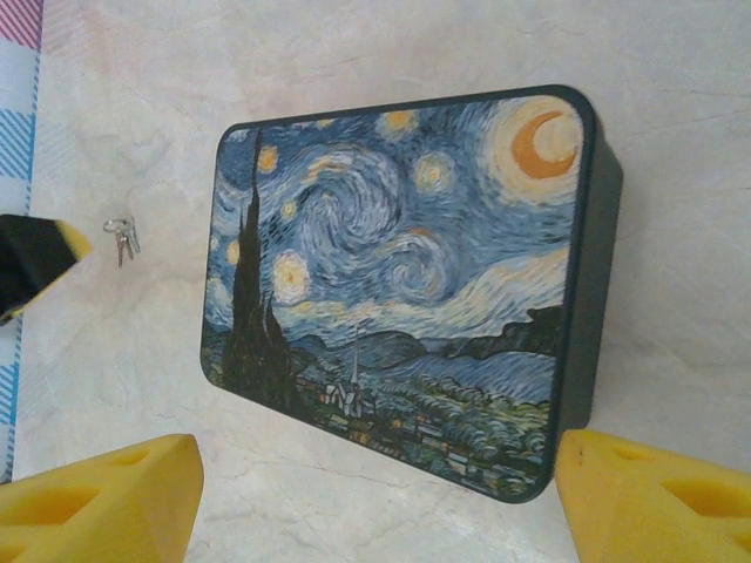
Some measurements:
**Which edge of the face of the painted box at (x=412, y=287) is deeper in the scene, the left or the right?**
the left edge

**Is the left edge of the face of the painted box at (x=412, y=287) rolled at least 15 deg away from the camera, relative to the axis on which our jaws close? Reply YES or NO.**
YES

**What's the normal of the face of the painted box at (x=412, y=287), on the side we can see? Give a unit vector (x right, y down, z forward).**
x=-0.57, y=-0.01, z=-0.82

